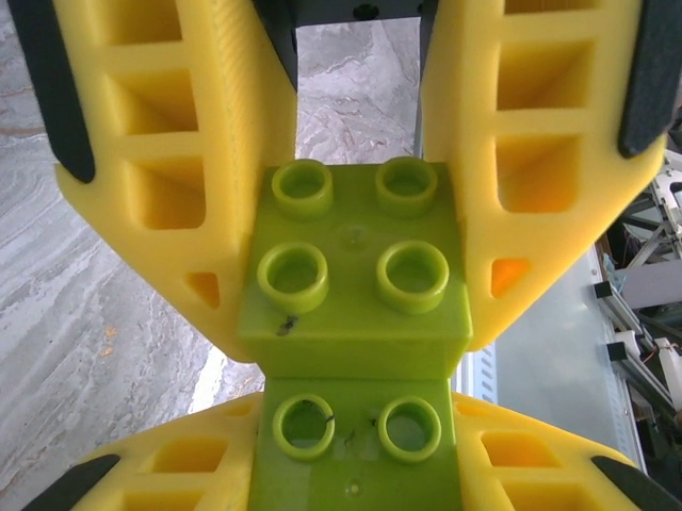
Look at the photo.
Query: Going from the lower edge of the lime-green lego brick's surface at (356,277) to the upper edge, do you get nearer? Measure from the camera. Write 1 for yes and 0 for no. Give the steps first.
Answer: Normal (right, down, forward): x=-0.07, y=-0.49, z=-0.87
Result: 0
